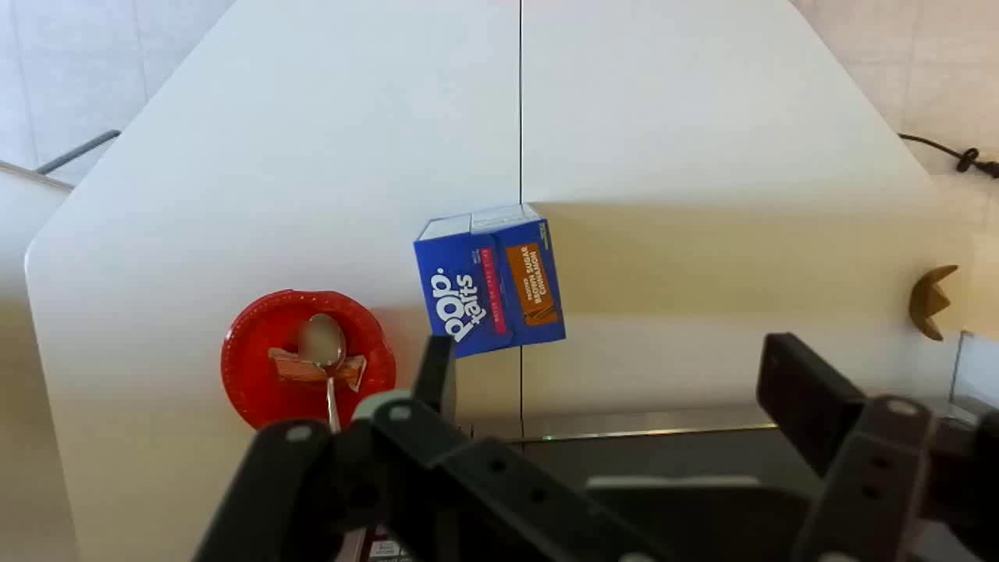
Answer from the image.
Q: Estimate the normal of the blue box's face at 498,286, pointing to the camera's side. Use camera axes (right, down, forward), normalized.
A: x=0.08, y=0.20, z=-0.98
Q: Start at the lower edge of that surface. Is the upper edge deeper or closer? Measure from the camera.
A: closer
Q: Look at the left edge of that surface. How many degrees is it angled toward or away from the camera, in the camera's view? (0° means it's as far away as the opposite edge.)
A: 4° toward
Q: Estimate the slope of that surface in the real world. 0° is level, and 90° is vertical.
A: 2°
